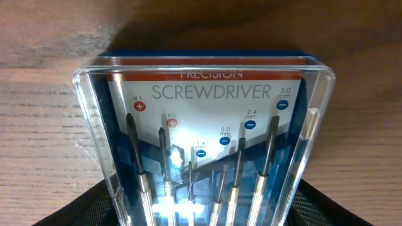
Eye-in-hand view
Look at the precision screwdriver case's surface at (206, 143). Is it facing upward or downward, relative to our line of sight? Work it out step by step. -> Normal (right, down, forward): x=0.05, y=0.45, z=-0.89
Result: Down
